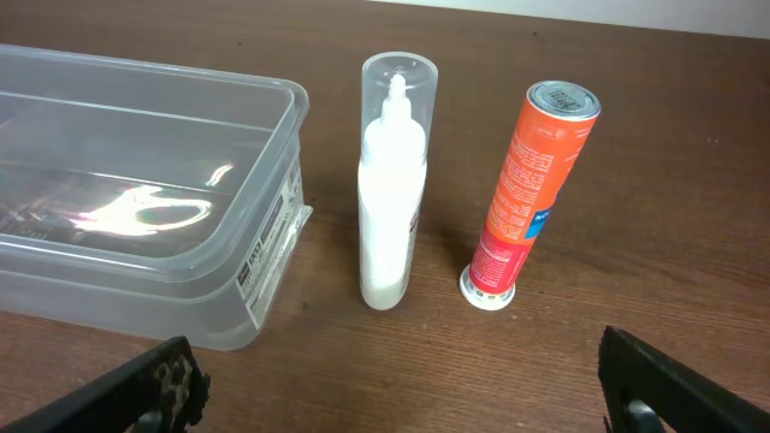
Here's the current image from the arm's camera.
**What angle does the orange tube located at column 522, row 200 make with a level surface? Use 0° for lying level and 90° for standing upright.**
89°.

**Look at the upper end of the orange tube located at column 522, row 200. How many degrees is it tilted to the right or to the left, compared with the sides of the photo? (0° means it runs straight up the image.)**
22° to the right.

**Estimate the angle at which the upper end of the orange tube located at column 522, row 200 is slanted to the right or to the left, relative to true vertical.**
1° to the left.

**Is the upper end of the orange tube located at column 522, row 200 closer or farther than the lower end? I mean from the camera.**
Closer.

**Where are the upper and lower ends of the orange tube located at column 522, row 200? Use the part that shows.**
column 569, row 82 and column 477, row 308

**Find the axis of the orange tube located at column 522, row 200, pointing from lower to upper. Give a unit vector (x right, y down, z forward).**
x=0.02, y=-0.66, z=-0.75

